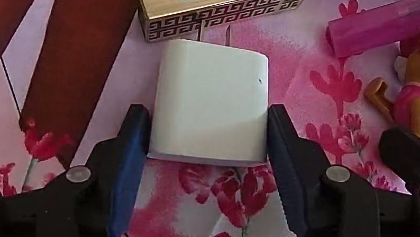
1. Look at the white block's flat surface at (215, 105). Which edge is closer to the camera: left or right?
Left
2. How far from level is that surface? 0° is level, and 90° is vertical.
2 degrees
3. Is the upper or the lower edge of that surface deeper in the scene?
Upper
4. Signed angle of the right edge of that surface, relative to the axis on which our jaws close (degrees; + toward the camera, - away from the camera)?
-11
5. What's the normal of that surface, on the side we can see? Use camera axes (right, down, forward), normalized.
(0.22, -0.14, -0.96)
